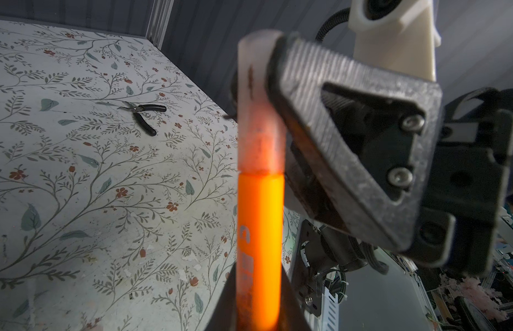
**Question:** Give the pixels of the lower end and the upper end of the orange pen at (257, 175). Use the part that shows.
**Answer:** (263, 330) and (251, 30)

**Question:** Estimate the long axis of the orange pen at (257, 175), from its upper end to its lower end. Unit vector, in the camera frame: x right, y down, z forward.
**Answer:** [0.04, 0.99, 0.12]

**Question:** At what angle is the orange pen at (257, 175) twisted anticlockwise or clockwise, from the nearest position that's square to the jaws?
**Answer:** 3° anticlockwise

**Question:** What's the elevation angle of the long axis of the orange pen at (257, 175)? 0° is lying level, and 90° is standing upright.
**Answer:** 41°

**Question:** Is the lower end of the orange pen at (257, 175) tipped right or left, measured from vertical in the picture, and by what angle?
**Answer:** 2° right

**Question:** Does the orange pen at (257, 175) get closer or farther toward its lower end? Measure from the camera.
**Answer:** Farther

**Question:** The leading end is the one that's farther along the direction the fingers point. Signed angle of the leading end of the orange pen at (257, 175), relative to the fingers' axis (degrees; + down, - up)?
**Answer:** -70

